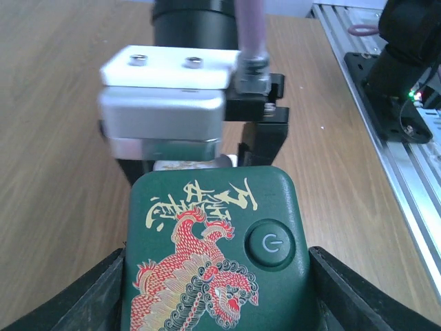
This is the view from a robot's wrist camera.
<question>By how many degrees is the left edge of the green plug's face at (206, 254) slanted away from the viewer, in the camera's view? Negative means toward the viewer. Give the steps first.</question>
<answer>Normal (right, down, forward): [0.04, -0.42, -0.91]
Result: 0</answer>
